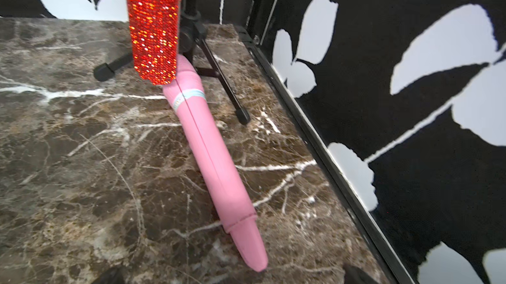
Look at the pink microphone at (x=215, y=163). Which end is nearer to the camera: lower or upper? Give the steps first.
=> Ends: upper (x=170, y=58); lower (x=260, y=271)
Axis, lower to upper (right, down, forward): x=-0.45, y=-0.82, z=0.36
Result: Lower
